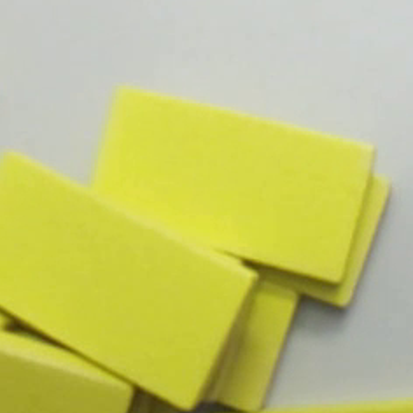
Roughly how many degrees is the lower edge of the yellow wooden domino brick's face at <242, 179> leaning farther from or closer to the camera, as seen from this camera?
5 degrees closer to the camera
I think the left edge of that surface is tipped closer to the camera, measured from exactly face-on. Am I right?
no
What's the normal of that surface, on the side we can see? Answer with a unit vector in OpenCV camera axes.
[-0.21, -0.05, -0.98]
